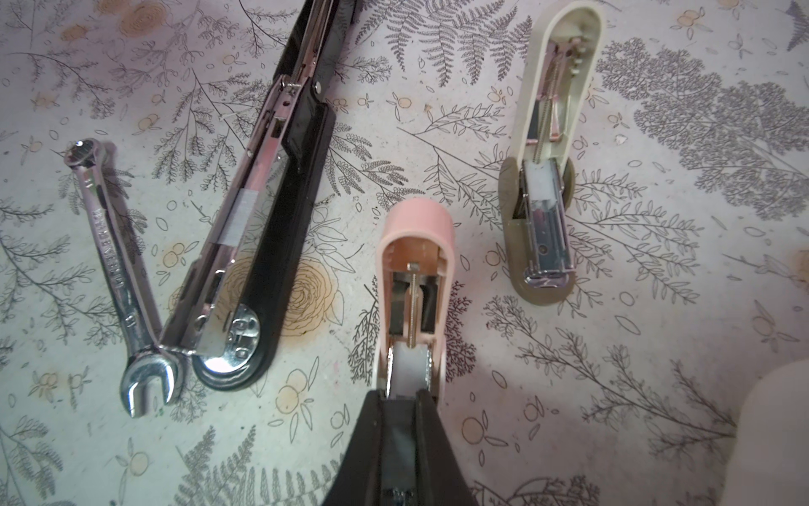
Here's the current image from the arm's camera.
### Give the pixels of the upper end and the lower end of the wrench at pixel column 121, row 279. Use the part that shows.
column 77, row 138 and column 162, row 406

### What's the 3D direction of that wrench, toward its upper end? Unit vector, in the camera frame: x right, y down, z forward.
[-0.57, -0.77, 0.27]

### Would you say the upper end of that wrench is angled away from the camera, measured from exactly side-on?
Yep.

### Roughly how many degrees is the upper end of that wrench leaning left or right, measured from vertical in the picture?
18° left.

